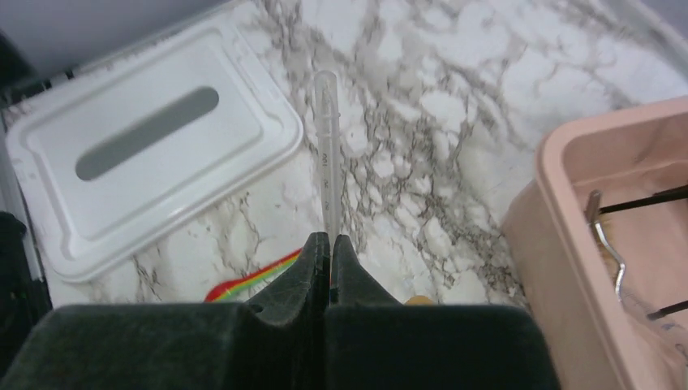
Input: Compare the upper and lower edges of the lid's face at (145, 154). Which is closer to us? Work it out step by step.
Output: Normal (right, down, forward): [-0.06, -0.31, -0.95]
Result: Lower
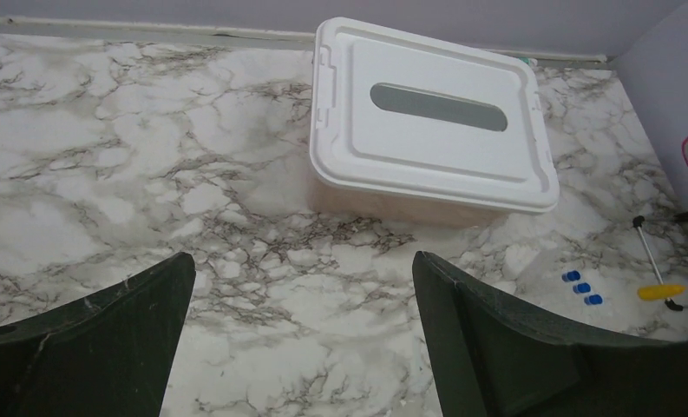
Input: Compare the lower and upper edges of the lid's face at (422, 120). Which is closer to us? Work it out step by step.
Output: Normal (right, down, forward): [0.28, -0.35, -0.89]
Result: Lower
